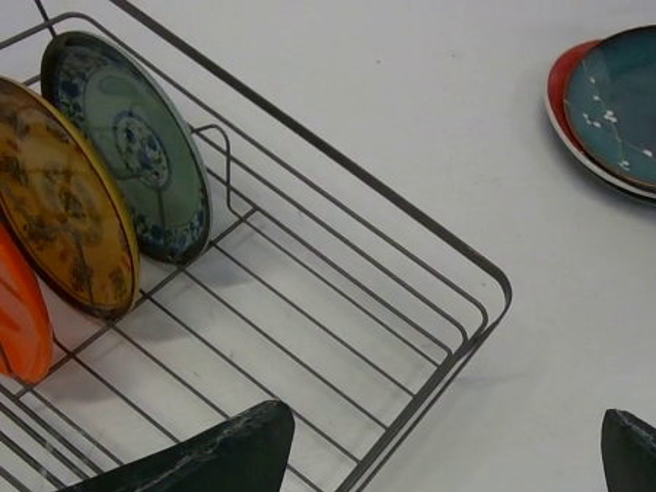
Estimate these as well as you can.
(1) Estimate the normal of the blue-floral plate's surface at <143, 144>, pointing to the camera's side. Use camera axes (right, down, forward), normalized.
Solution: x=-0.37, y=0.40, z=-0.84
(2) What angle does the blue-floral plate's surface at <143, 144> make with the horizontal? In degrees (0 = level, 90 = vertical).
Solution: 63°.
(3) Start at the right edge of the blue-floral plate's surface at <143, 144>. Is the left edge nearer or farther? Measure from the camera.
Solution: Farther.
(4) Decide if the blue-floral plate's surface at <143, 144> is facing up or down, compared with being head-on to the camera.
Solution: Down.
